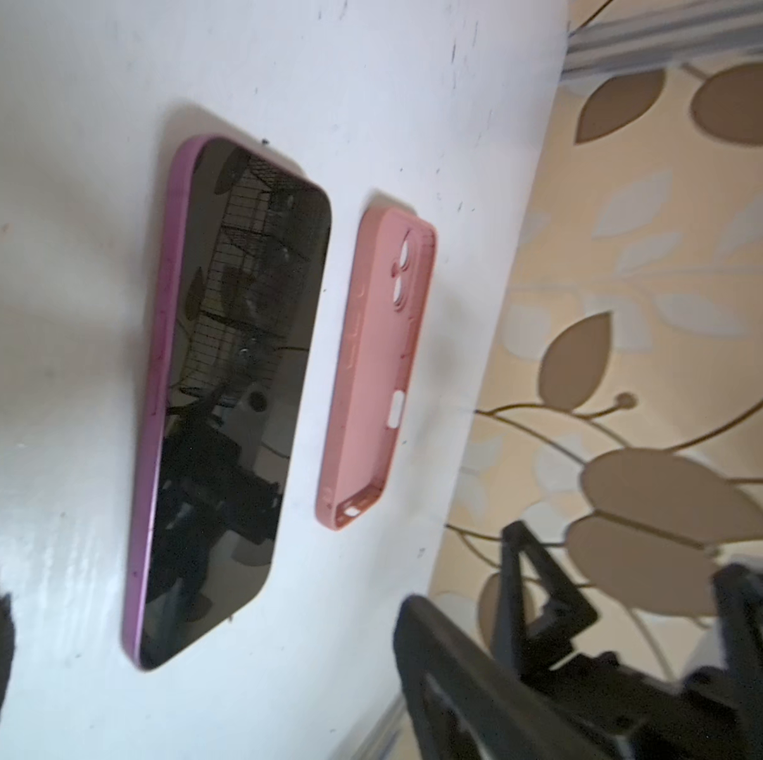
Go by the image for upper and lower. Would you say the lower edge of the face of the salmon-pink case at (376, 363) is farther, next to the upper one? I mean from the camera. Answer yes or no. yes
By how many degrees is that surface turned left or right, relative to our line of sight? right by 69 deg
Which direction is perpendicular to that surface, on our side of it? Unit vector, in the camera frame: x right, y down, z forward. (0.92, 0.21, -0.33)
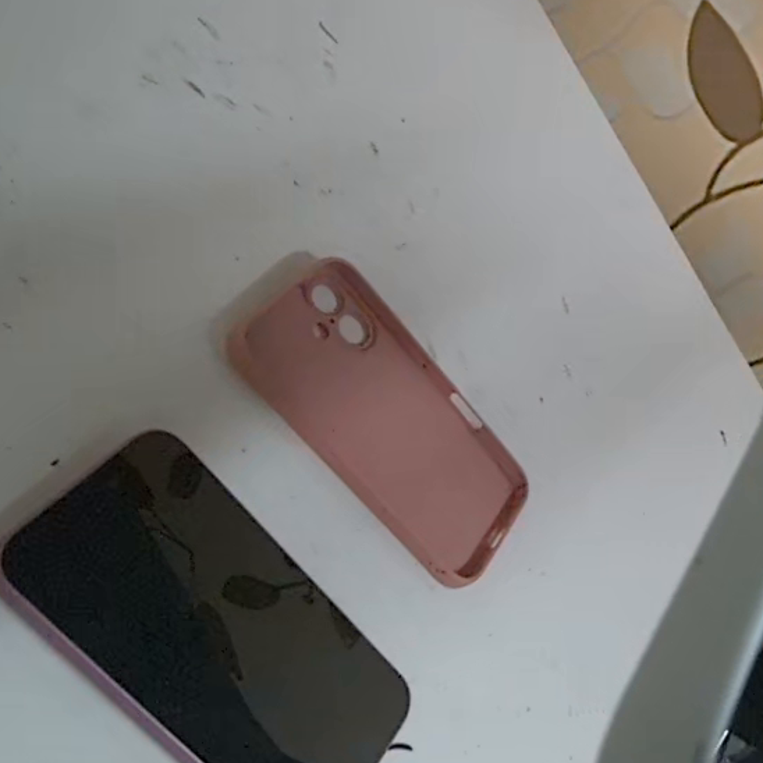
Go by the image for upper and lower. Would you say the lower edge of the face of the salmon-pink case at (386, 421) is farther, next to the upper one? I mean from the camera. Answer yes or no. no
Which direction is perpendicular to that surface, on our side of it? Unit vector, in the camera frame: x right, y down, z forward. (0.57, -0.37, -0.73)
